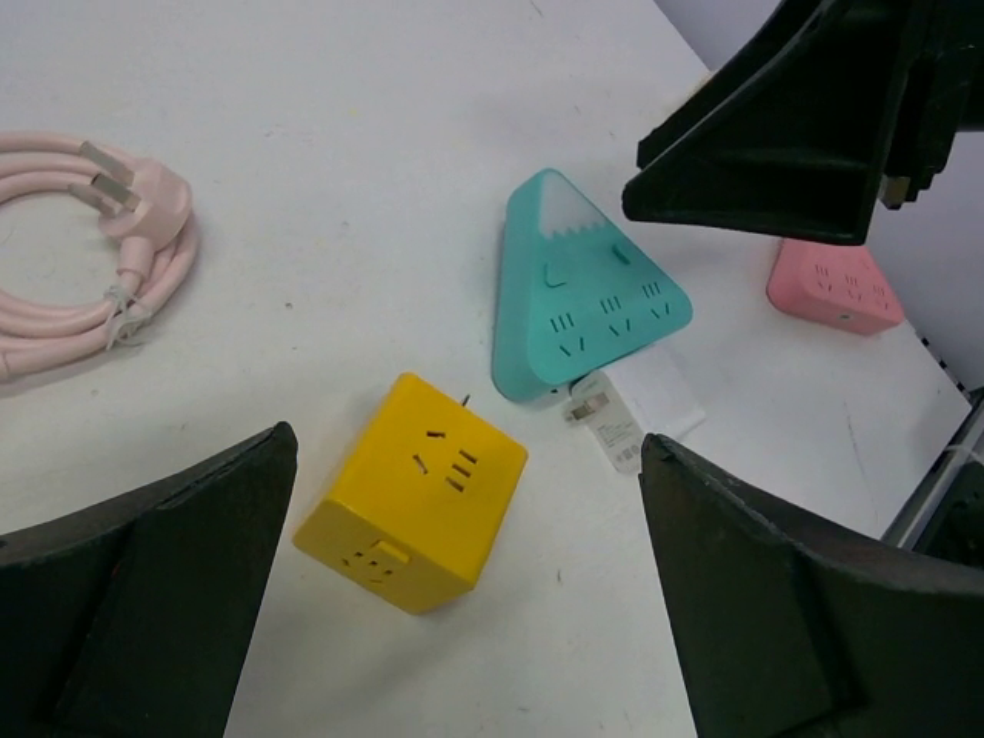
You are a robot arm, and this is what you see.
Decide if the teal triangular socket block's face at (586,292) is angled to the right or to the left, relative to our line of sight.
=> Right.
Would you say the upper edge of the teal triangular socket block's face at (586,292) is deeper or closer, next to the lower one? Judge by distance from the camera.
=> Deeper.
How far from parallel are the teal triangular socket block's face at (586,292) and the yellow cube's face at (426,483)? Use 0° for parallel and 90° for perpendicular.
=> 11°.
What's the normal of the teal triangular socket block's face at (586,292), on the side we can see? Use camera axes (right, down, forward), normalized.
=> x=0.56, y=-0.29, z=-0.78
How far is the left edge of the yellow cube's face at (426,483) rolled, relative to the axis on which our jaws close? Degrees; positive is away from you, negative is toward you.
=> -28
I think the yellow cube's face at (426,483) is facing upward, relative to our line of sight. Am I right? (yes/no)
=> Yes.
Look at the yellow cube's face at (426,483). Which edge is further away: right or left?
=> Right.
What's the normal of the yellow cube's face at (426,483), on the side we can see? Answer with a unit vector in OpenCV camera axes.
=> x=0.47, y=-0.46, z=-0.75
